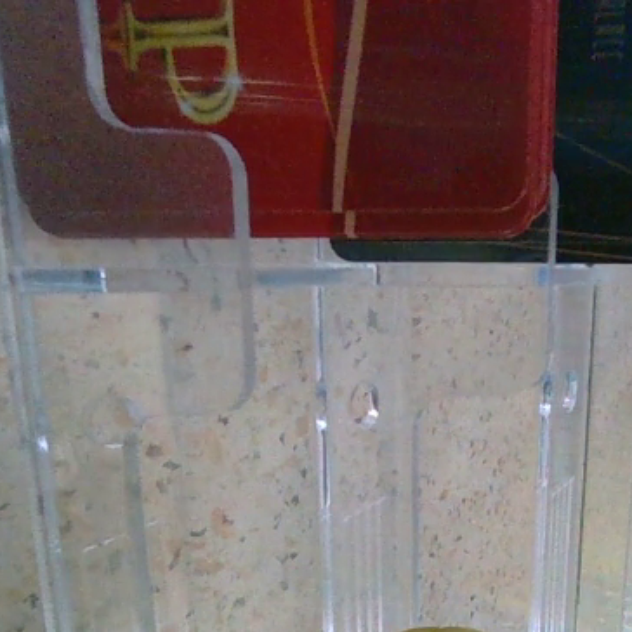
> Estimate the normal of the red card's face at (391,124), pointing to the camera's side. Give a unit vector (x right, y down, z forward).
(-0.23, 0.09, -0.97)
